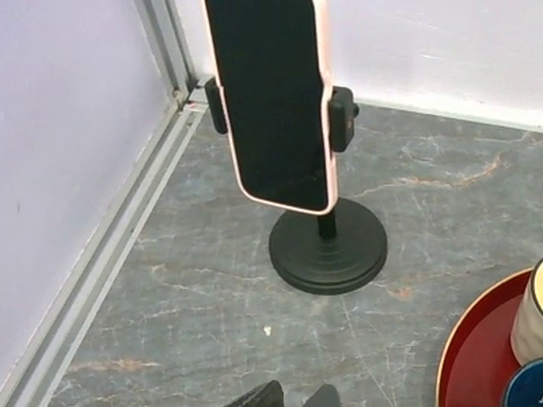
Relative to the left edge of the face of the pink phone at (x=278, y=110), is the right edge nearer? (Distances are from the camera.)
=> yes
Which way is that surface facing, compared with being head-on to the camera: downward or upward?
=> downward
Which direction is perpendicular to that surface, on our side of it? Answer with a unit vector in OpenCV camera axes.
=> [-0.48, 0.52, -0.70]
